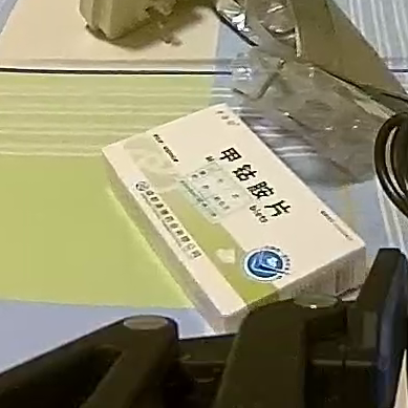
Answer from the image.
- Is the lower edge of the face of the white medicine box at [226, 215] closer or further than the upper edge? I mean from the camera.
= Closer
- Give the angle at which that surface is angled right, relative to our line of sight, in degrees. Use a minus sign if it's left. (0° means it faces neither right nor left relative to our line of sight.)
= -4
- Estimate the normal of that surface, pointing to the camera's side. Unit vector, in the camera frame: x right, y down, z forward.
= x=-0.06, y=-0.72, z=-0.70
